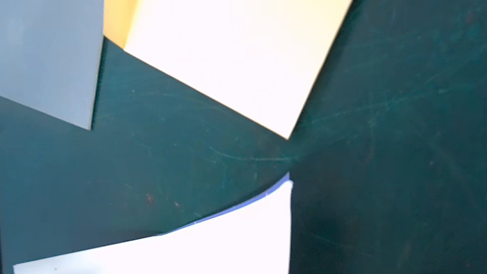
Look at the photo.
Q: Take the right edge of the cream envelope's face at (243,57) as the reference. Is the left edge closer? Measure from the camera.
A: no
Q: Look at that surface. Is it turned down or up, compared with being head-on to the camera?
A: up
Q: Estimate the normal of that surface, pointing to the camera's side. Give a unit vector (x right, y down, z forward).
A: [-0.55, -0.23, -0.81]
